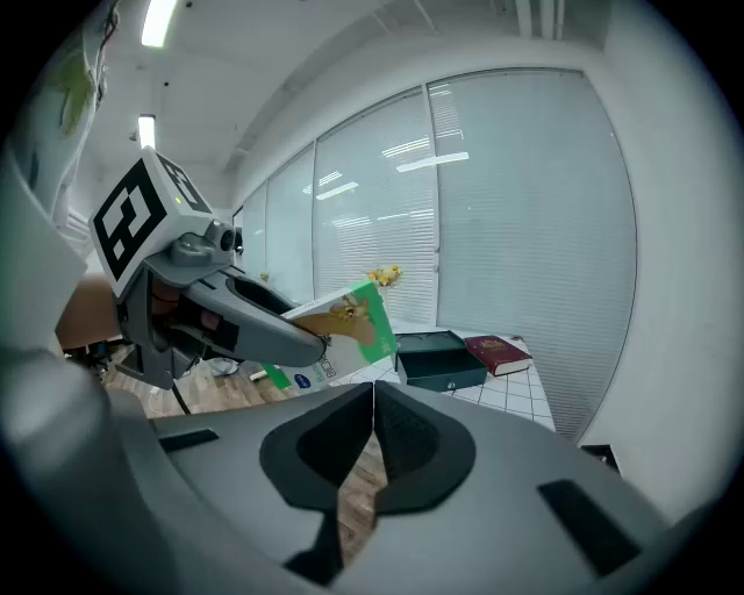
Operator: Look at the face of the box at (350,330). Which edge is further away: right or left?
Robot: Right
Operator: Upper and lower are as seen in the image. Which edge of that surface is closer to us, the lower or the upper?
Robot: Upper
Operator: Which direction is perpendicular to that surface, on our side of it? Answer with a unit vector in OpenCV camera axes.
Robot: x=0.29, y=0.16, z=-0.94
